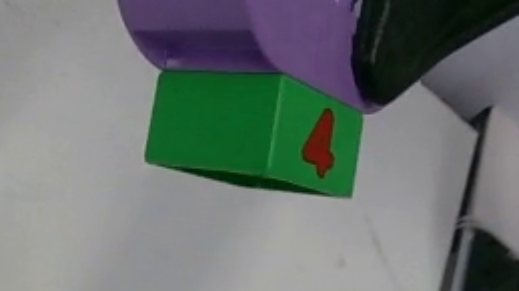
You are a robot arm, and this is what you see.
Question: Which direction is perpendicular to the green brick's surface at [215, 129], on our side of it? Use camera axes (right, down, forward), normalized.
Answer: (-0.55, -0.08, -0.83)

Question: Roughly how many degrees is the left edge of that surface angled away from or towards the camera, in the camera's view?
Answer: Away by 37 degrees

